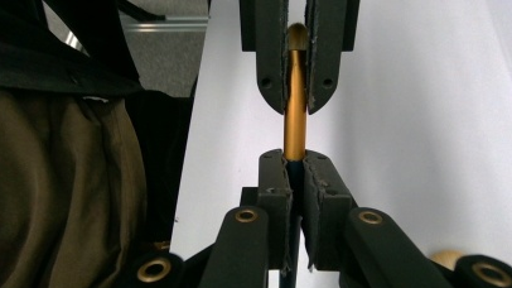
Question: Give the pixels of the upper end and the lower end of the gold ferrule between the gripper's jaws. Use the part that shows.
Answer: 298,51 and 293,159

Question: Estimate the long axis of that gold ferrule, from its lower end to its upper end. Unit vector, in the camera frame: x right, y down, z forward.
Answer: [0.02, -0.99, -0.17]

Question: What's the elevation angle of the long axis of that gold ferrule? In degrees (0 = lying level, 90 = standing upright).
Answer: 35°

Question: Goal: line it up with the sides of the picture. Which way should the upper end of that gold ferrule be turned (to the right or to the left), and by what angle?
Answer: Turn it left by 3°

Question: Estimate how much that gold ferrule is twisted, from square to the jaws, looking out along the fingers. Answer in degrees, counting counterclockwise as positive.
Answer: -1

